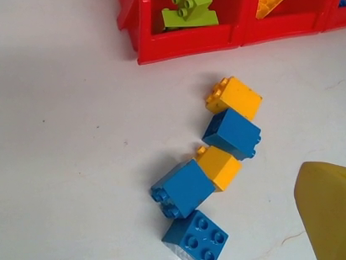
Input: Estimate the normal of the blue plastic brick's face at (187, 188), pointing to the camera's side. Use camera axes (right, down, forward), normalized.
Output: (0.35, -0.23, -0.91)
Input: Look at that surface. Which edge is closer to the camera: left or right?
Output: left
